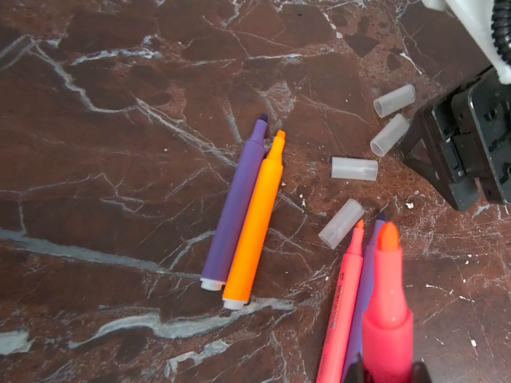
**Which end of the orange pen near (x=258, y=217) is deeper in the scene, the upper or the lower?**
the upper end

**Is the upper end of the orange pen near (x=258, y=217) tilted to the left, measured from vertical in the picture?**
no

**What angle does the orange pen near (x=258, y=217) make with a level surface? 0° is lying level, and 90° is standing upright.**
0 deg

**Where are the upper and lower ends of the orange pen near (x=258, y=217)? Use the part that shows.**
(x=282, y=131) and (x=232, y=309)

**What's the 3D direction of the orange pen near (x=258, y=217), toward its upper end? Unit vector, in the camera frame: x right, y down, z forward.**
x=0.27, y=-0.93, z=0.26

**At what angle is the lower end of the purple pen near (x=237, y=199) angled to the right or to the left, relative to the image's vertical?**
18 deg to the left

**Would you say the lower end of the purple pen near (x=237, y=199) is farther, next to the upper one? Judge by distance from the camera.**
no

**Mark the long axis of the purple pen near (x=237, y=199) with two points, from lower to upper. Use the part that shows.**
(x=209, y=290) and (x=265, y=114)

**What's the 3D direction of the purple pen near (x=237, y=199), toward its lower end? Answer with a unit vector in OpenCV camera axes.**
x=-0.29, y=0.92, z=-0.25

